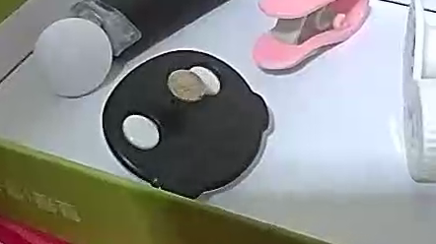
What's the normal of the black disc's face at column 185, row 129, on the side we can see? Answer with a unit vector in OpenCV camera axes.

x=0.29, y=-0.51, z=-0.80

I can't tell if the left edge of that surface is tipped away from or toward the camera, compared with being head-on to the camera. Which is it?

toward

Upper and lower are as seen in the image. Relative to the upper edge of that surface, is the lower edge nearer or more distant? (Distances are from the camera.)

nearer

